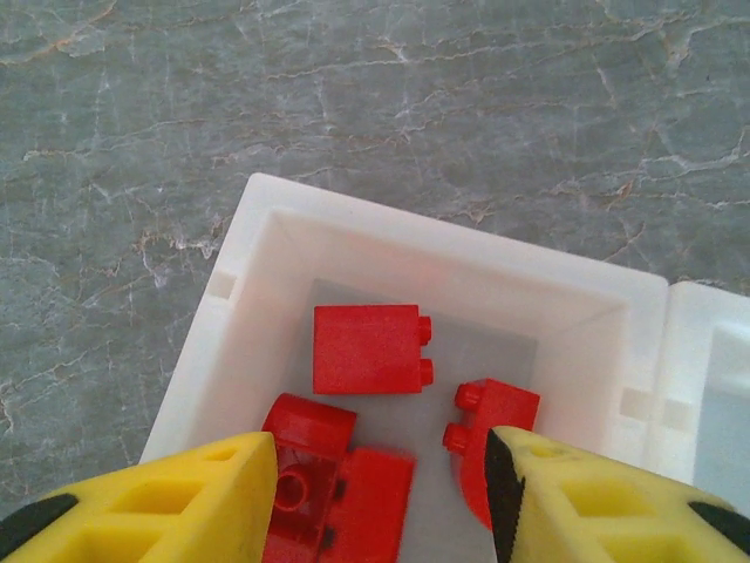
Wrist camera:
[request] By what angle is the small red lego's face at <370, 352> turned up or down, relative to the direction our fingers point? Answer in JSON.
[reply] {"direction": "up", "degrees": 37}
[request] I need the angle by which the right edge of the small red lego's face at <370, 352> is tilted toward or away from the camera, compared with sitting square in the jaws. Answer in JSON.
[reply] {"direction": "toward", "degrees": 4}
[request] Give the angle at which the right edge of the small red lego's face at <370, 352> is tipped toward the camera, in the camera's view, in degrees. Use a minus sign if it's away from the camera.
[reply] 5
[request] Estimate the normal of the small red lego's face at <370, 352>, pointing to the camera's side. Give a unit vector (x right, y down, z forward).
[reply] [-0.08, -0.20, -0.98]
